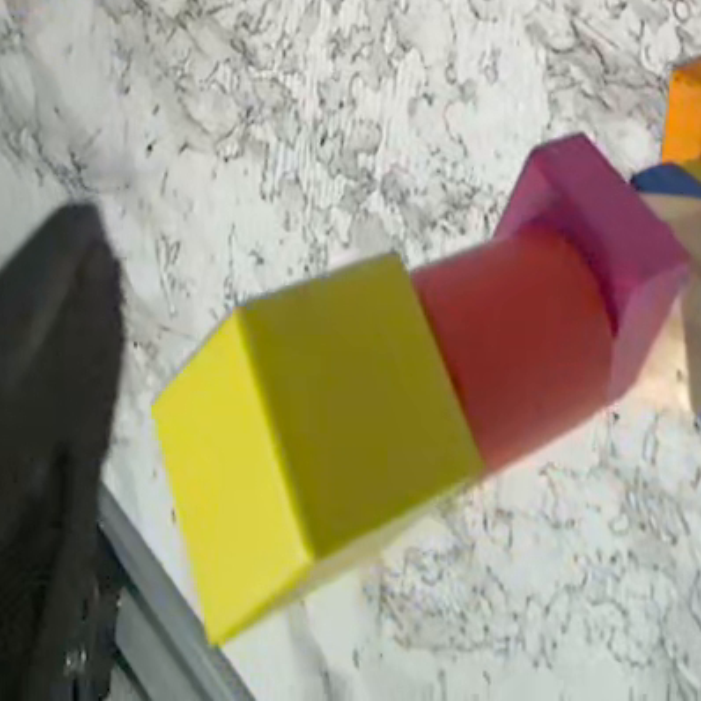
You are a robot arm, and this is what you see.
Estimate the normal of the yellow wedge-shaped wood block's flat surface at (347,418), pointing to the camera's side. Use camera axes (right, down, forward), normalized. (0.49, -0.35, -0.80)
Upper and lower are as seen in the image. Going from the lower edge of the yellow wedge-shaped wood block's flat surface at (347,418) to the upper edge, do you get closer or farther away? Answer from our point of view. Farther away
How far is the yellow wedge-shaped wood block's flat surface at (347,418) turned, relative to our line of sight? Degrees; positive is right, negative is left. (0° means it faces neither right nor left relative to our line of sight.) 31
